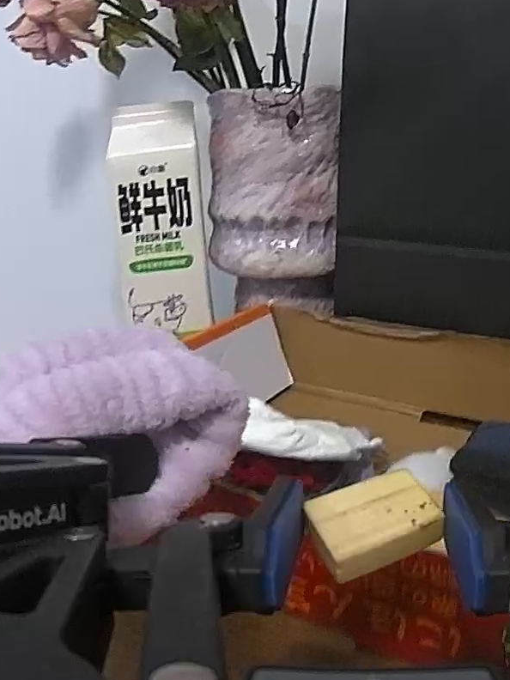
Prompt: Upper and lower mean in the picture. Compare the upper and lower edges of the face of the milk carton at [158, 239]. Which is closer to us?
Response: the upper edge

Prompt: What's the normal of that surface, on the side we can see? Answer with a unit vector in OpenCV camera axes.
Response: x=0.06, y=0.31, z=-0.95

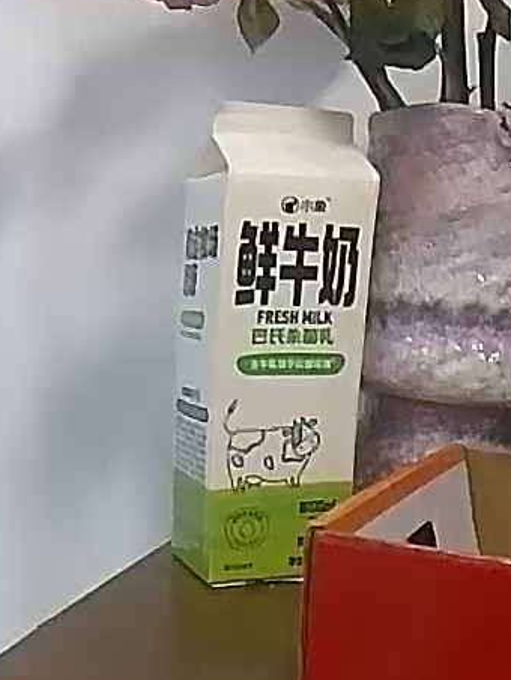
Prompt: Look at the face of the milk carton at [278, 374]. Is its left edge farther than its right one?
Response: no

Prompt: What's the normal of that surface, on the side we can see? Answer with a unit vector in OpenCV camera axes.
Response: x=0.31, y=0.06, z=-0.95

